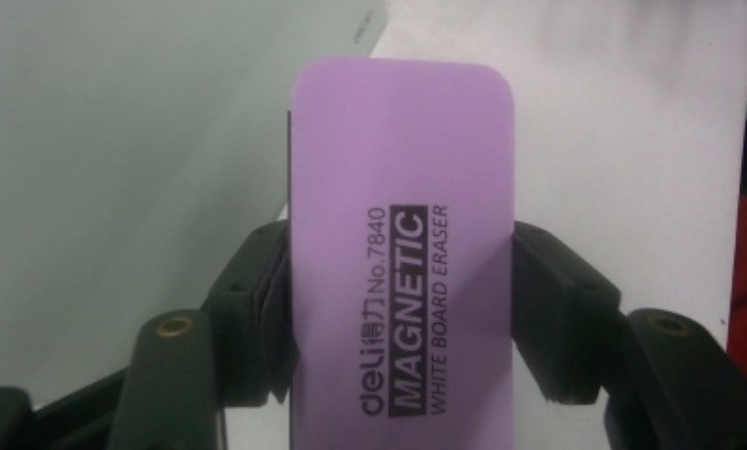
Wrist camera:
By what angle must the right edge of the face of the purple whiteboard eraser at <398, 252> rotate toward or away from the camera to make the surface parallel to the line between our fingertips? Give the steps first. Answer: Normal (right, down, forward): x=0.12, y=-0.15, z=-0.98
Line between the fingertips: x=1.00, y=0.00, z=0.04
Result: Turn it toward the camera by 5 degrees
